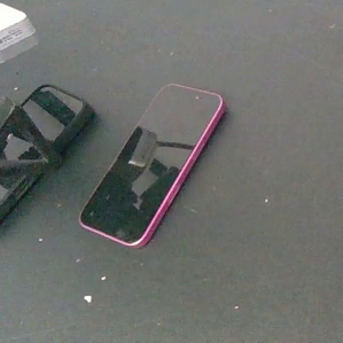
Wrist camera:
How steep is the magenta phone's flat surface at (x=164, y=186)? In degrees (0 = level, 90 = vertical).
1 deg
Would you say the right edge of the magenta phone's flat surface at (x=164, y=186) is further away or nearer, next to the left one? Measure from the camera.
Nearer
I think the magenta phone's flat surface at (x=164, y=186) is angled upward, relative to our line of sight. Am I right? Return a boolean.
True
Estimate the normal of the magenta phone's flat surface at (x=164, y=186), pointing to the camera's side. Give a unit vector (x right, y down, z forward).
(-0.50, -0.48, -0.72)
